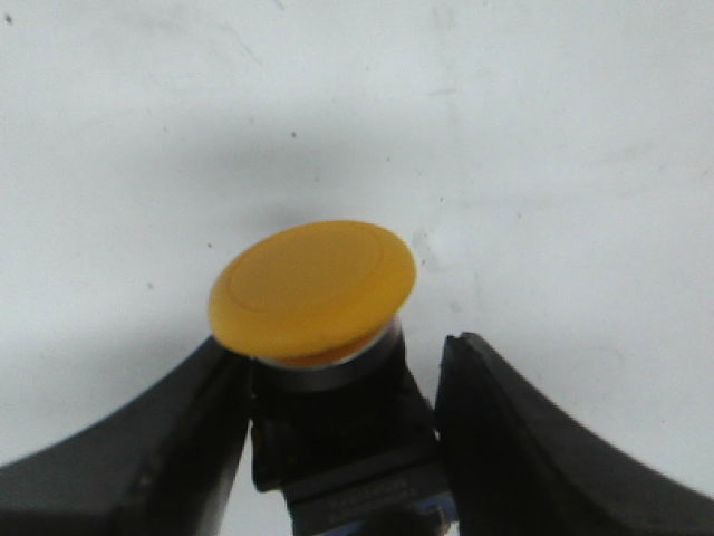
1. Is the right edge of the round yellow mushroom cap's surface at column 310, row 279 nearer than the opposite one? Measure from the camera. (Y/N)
Y
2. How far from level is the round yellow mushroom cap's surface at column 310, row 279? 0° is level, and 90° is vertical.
68 degrees
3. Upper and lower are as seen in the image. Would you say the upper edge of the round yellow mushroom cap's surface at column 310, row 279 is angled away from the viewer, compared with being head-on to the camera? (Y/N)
Y
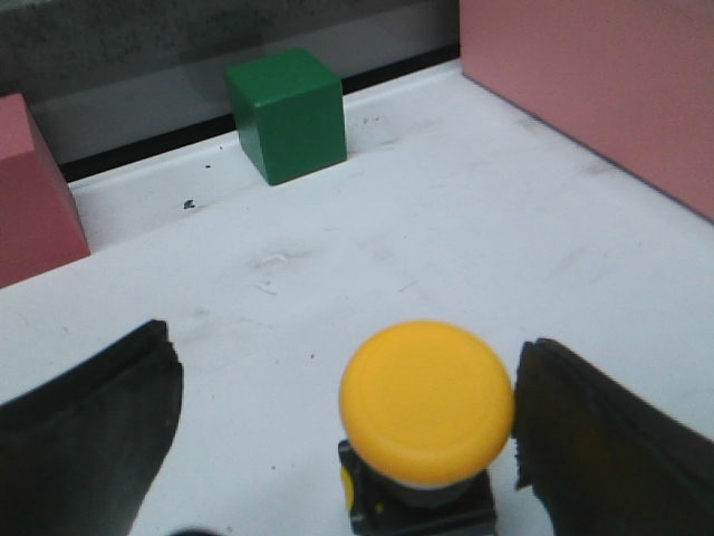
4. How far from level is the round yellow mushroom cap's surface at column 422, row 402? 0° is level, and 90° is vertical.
3 degrees
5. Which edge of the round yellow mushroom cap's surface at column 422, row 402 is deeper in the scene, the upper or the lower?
the upper edge
